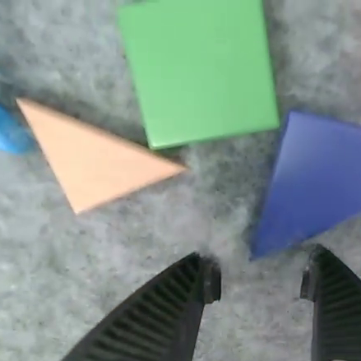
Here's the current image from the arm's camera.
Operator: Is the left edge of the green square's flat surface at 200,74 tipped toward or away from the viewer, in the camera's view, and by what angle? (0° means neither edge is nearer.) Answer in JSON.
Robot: {"direction": "away", "degrees": 9}
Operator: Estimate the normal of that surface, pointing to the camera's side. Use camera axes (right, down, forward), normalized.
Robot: [-0.20, 0.26, -0.94]
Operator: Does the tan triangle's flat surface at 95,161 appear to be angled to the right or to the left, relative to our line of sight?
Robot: Left
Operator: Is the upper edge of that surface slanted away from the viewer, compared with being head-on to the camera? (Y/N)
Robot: N
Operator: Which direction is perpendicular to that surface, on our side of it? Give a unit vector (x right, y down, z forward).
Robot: [-0.16, 0.29, -0.94]
